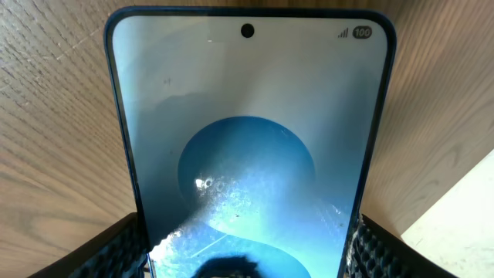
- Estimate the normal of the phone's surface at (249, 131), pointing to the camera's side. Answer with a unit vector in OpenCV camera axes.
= (-0.05, 0.36, -0.93)
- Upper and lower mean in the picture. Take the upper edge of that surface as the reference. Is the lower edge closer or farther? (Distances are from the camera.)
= Farther.
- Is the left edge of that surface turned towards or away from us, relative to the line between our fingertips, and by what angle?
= Away by 2 degrees.
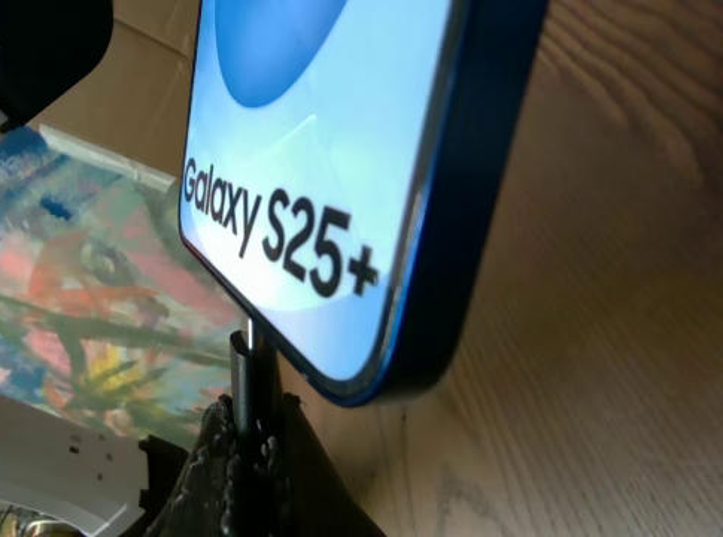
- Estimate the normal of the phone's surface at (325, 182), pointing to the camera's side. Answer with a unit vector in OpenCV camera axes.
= (-0.80, -0.08, -0.60)
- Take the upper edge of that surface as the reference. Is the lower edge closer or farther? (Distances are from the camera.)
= Closer.
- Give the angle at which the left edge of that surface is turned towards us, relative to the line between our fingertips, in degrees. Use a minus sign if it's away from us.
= -67
